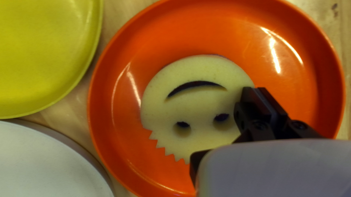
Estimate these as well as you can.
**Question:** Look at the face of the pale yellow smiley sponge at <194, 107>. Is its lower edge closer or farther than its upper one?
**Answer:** Farther.

